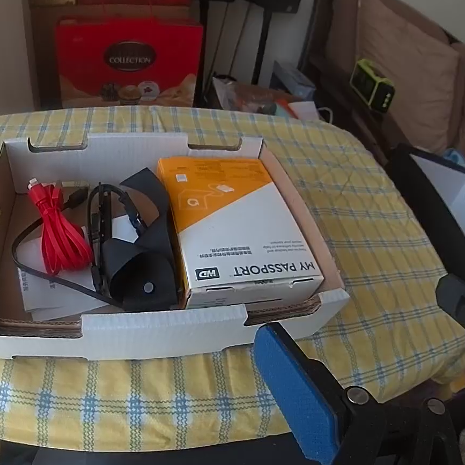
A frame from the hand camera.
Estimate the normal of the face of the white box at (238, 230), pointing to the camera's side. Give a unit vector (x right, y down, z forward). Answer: x=0.25, y=-0.68, z=-0.69
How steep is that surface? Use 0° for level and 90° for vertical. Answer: 2°
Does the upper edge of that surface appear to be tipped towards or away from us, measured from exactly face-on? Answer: Away
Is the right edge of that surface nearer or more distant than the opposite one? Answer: More distant
